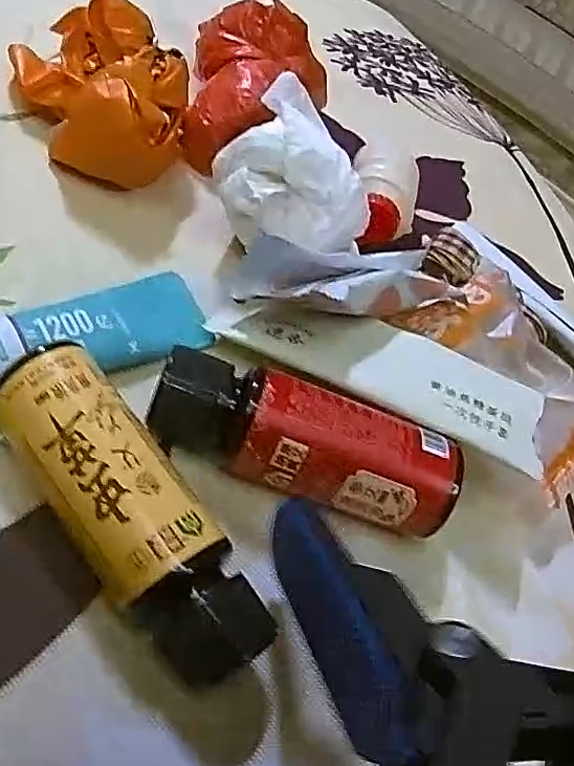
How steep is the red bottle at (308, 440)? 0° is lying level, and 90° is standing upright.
3°
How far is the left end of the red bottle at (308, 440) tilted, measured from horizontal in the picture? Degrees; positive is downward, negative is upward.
-22
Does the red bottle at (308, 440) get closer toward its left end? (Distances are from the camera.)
yes
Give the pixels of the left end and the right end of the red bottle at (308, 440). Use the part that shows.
(159, 381) and (455, 499)
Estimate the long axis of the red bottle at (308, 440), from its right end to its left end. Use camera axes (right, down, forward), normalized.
x=-0.92, y=-0.36, z=-0.12
